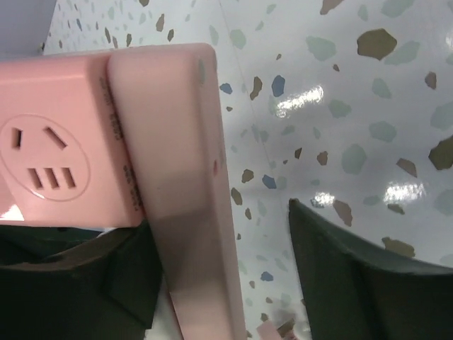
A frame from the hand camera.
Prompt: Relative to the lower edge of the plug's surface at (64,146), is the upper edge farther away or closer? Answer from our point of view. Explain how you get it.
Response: Normal (right, down, forward): (-0.15, 0.43, -0.89)
Result: Closer.

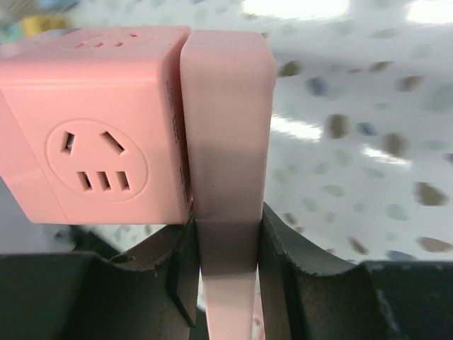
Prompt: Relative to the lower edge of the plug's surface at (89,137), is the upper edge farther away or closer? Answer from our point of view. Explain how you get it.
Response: Normal (right, down, forward): (0.01, 0.58, -0.82)
Result: Closer.

